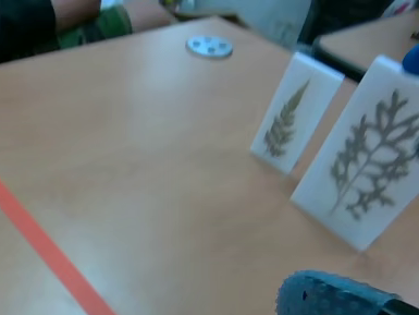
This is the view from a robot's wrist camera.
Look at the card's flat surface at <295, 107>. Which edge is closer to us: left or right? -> Right.
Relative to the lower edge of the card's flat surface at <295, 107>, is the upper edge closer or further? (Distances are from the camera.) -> Closer.
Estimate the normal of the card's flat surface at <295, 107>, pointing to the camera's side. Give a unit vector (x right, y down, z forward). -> [-0.55, 0.25, -0.80]
